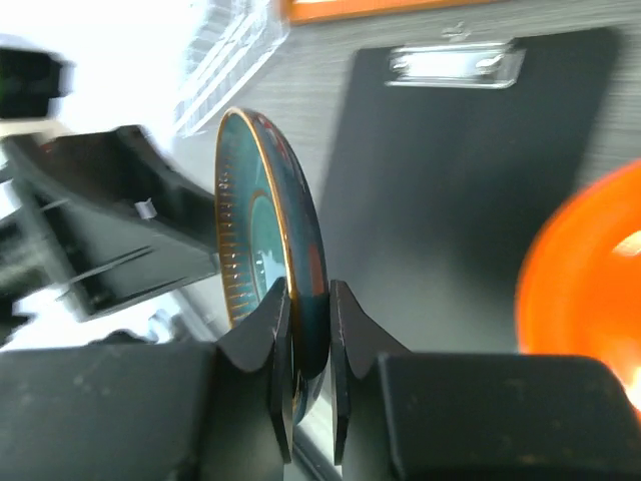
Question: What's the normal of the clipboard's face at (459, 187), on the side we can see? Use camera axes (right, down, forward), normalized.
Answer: [-0.78, -0.03, -0.62]

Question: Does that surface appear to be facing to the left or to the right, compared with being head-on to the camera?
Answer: left

